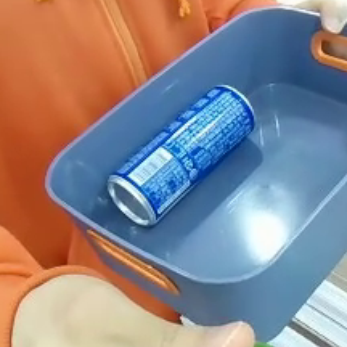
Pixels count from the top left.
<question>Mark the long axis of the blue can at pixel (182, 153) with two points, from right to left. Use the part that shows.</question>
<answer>(245, 97) and (122, 210)</answer>
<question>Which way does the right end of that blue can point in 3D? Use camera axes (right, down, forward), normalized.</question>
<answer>(0.65, -0.63, 0.43)</answer>
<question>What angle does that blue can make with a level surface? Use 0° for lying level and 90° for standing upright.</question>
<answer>2°.</answer>
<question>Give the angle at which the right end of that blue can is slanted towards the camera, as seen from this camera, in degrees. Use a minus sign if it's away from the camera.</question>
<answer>-28</answer>
